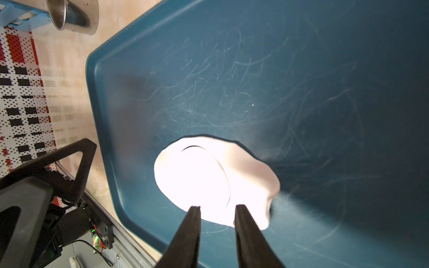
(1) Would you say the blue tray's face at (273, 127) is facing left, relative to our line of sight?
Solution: yep
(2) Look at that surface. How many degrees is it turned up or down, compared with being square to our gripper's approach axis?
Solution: up by 14°
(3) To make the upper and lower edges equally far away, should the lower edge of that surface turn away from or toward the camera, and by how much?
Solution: turn it toward the camera by 9°
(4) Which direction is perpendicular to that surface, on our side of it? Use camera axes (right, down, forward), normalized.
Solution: [-0.54, 0.19, -0.82]
